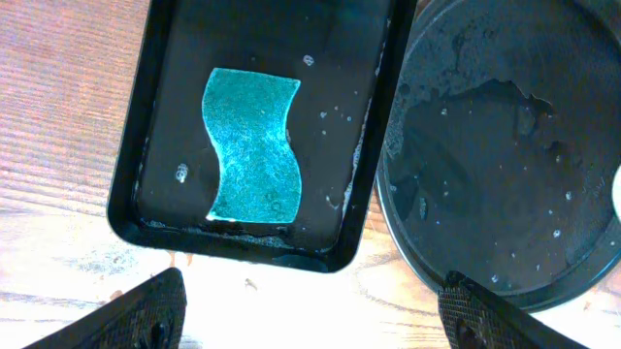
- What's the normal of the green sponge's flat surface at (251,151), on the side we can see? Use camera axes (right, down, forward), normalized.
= [0.24, 0.10, -0.96]
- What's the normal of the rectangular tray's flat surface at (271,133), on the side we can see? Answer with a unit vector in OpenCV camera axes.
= [0.26, 0.09, -0.96]
